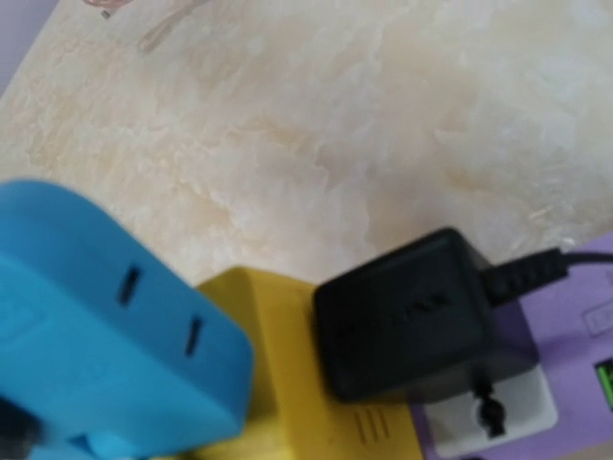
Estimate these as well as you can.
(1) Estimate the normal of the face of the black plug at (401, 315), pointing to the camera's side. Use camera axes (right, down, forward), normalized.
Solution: x=-0.53, y=-0.34, z=-0.78
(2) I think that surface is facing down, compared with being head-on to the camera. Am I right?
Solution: No.
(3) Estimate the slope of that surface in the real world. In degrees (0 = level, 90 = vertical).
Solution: 2 degrees.
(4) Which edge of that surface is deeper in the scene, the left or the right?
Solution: The left edge.
